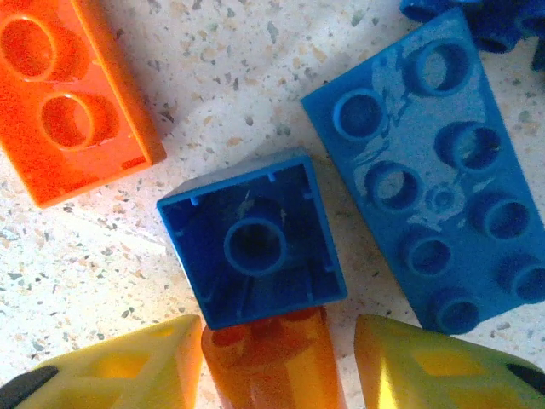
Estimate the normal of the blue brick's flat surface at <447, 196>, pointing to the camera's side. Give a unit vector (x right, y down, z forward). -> [-0.08, 0.26, -0.96]
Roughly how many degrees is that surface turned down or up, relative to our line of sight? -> 15 degrees down
